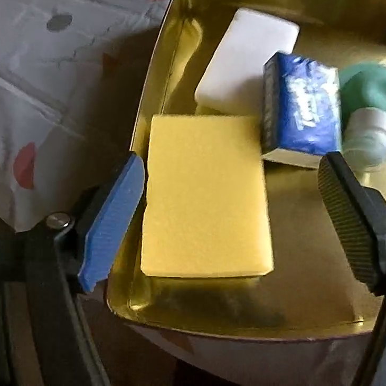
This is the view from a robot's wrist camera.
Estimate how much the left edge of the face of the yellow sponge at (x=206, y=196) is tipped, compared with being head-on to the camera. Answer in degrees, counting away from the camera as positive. 2
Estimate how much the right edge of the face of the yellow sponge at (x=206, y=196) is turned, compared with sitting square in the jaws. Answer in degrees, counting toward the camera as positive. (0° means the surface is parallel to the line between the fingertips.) -1
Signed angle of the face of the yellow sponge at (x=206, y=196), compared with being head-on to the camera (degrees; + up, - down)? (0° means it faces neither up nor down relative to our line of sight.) 21
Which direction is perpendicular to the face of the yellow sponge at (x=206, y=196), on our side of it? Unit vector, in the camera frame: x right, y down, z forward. (-0.07, -0.37, -0.93)
